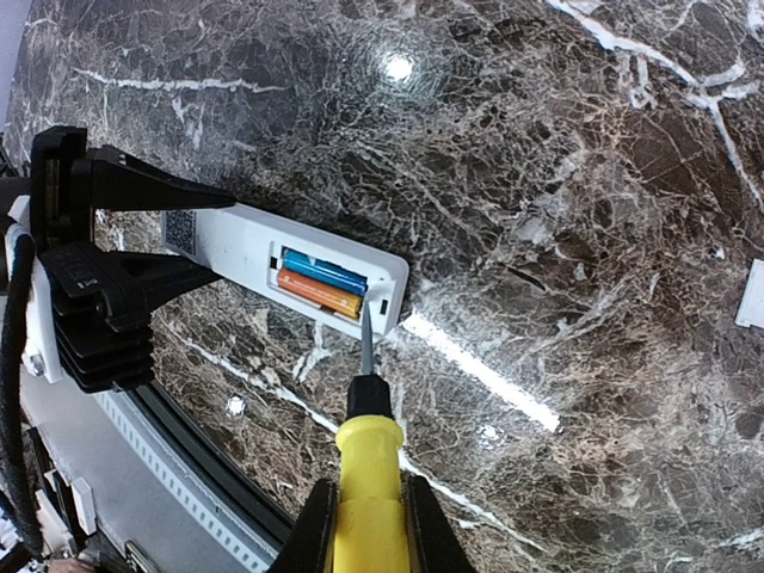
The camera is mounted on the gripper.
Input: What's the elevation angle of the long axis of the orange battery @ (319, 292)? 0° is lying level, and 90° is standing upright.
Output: 2 deg
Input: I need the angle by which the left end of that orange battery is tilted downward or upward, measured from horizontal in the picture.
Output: Up by 22 deg
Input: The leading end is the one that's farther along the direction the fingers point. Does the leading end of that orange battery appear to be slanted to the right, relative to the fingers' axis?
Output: No
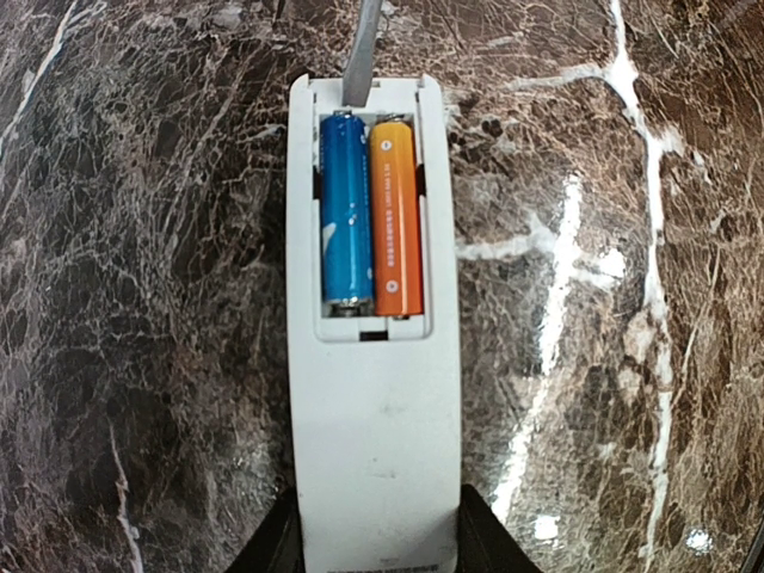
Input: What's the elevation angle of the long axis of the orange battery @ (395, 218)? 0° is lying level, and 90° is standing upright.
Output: 1 deg
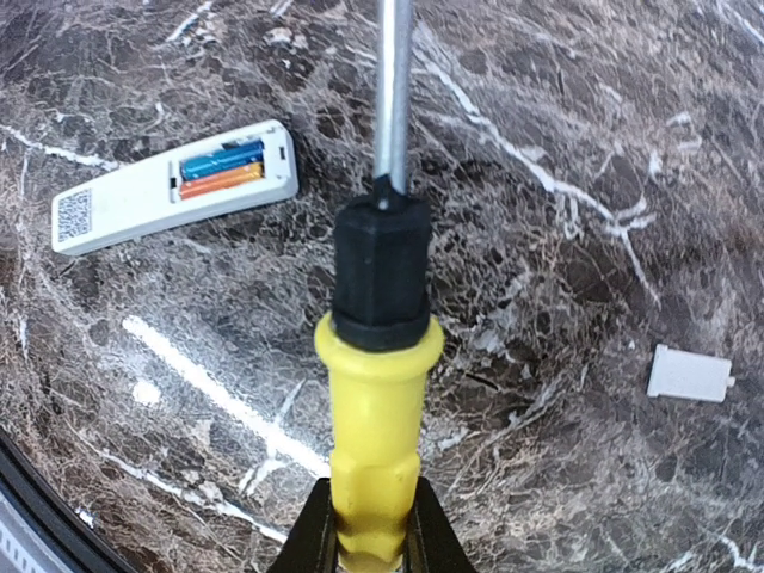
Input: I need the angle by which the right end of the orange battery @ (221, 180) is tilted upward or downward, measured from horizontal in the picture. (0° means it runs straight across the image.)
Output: Up by 15 deg
